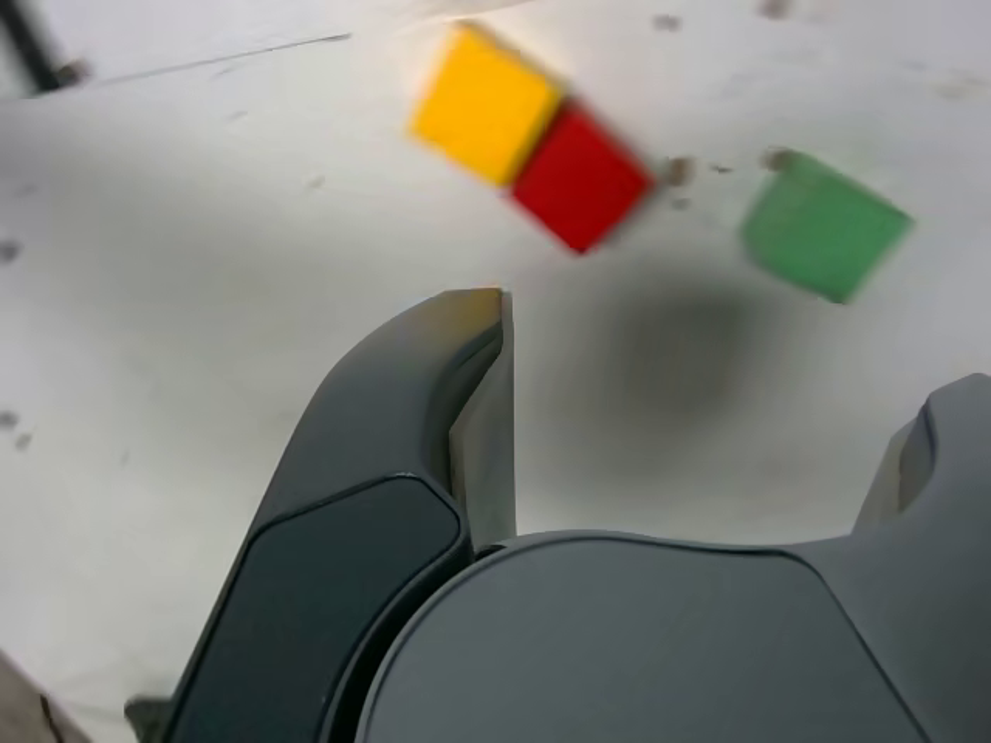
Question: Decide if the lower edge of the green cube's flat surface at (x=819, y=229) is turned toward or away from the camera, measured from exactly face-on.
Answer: Away from the camera.

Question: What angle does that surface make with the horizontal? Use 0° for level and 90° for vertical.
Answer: 0 deg.

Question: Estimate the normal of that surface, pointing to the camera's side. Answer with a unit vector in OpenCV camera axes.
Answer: [-0.05, 0.53, -0.85]

